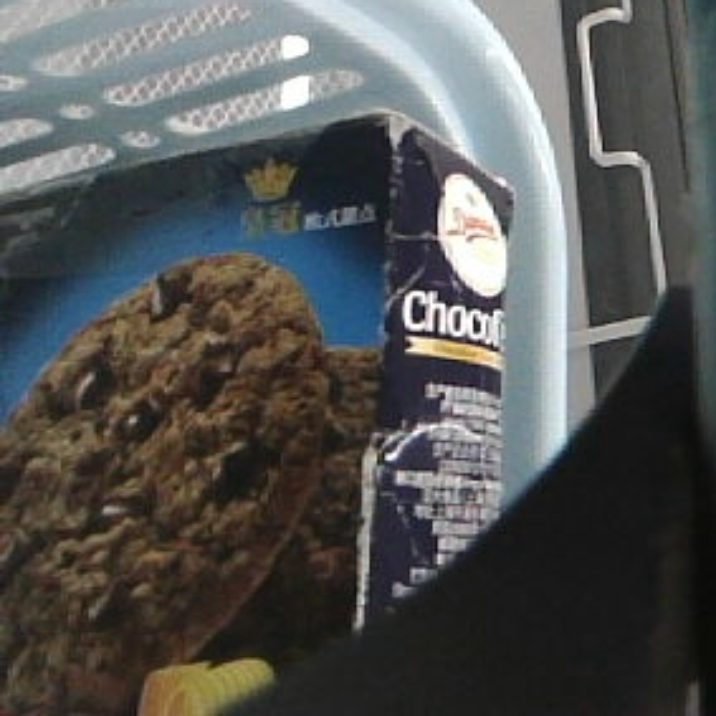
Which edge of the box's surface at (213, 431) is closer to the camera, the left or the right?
The right edge.
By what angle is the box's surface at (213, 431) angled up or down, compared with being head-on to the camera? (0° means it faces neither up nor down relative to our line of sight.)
Up by 12°.
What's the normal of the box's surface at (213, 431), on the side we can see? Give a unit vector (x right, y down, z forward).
[-0.48, -0.21, -0.86]
